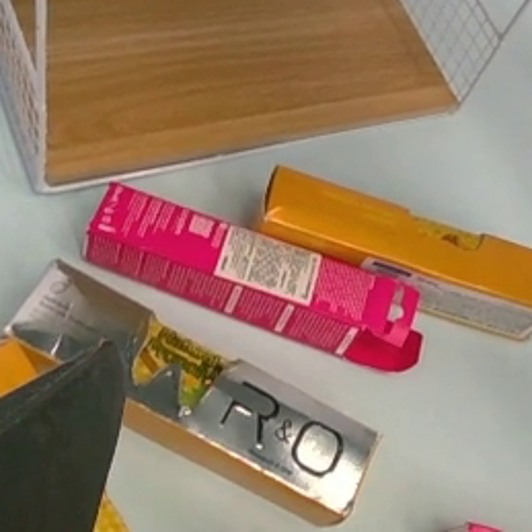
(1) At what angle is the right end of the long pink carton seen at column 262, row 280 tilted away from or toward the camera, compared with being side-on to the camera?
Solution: Away by 4°.
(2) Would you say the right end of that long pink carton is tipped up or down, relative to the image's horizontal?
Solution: Down.
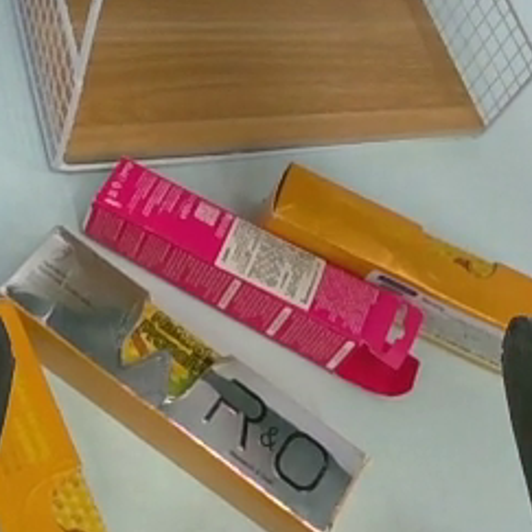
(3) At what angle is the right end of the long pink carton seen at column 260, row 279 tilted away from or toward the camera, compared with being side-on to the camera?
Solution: Away by 6°.
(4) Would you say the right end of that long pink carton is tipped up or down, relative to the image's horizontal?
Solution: Down.
